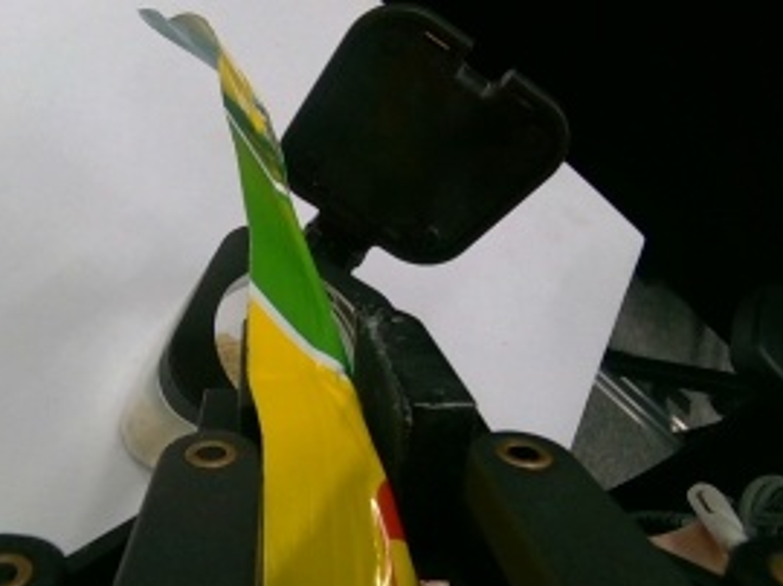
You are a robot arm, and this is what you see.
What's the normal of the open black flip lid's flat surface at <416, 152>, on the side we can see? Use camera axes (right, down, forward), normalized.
(-0.18, 0.67, -0.72)

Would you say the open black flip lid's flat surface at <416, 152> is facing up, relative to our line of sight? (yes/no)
No

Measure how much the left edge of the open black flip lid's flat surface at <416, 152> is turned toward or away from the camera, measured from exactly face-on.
10° away

